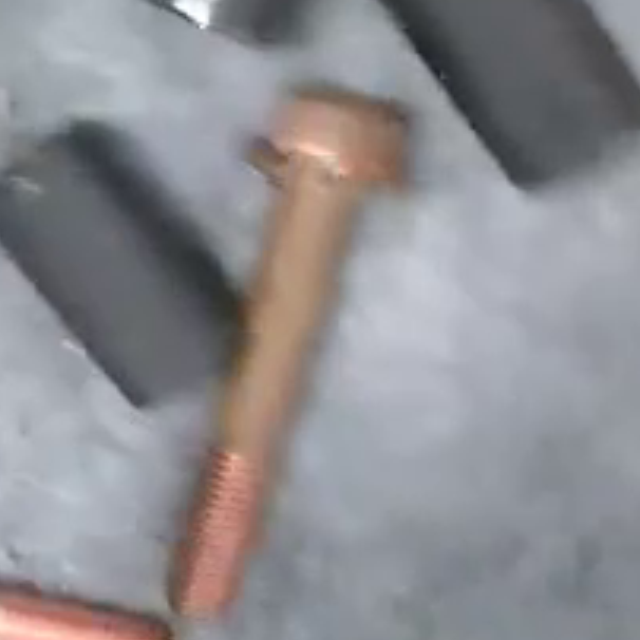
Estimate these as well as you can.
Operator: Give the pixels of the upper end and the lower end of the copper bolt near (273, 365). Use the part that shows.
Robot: (346, 93) and (204, 622)
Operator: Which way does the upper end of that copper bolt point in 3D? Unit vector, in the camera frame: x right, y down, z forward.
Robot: (0.24, -0.91, -0.35)
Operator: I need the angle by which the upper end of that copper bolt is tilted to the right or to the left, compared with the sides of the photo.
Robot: To the right by 15°.
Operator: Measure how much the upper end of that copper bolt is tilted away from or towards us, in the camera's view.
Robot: Towards us by 24°.
